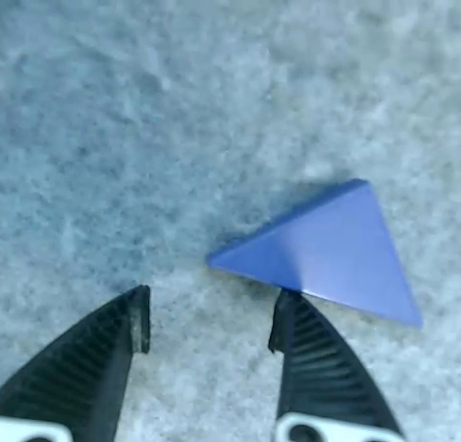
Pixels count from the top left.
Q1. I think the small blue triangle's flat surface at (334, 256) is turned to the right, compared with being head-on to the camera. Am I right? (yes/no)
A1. yes

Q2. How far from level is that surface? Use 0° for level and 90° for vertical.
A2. 1°

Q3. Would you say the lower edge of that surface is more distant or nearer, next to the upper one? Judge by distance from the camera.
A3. more distant

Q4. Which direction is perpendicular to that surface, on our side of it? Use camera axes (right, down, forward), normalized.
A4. (0.16, 0.22, -0.96)

